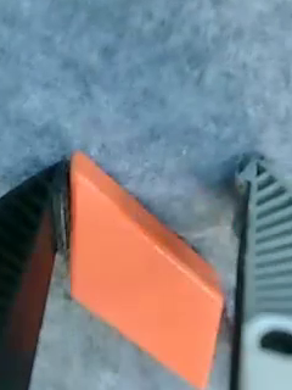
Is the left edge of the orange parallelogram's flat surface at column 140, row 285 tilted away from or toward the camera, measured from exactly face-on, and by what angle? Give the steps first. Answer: Normal (right, down, forward): x=0.01, y=0.59, z=-0.81
Result: 0 degrees
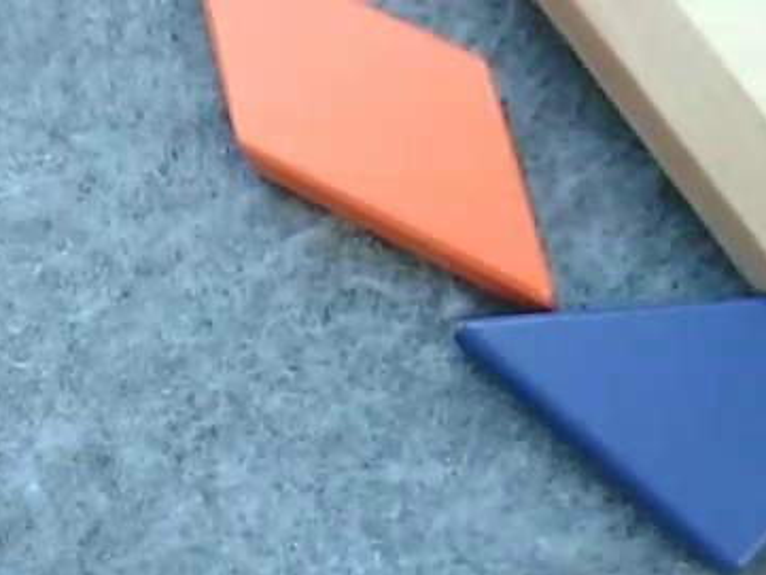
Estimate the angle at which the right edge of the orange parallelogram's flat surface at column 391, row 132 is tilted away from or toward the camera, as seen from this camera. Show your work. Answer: Normal (right, down, forward): x=-0.09, y=-0.28, z=-0.96
Result: Toward by 6 degrees
